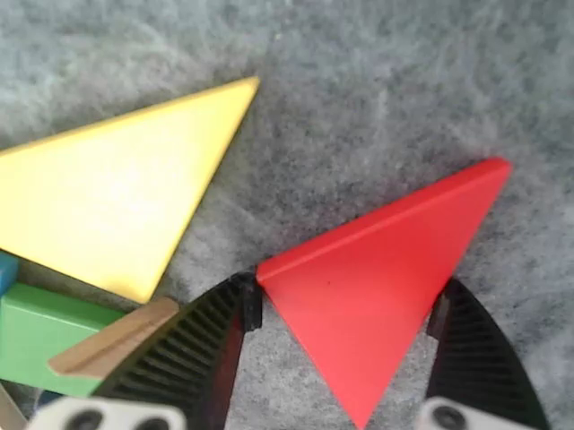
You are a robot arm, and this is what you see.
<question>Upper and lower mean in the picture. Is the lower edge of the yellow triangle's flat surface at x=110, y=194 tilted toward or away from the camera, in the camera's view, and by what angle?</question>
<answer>away by 25 deg</answer>
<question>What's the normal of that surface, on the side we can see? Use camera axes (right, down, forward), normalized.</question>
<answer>[-0.02, 0.43, -0.90]</answer>
